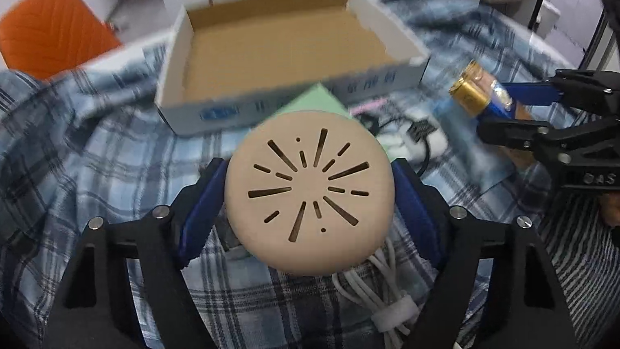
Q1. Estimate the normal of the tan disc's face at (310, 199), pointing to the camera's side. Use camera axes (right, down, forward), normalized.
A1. (0.00, -0.36, -0.93)

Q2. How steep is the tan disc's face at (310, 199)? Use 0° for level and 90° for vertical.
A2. 6°

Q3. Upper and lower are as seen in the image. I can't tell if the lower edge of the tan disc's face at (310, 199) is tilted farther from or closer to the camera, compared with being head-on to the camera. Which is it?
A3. closer

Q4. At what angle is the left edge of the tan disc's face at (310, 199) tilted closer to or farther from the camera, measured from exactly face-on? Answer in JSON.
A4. {"direction": "none", "degrees": 0}

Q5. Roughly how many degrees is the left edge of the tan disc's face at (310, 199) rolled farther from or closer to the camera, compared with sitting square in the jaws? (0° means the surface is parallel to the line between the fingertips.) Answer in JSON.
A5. {"direction": "farther", "degrees": 1}

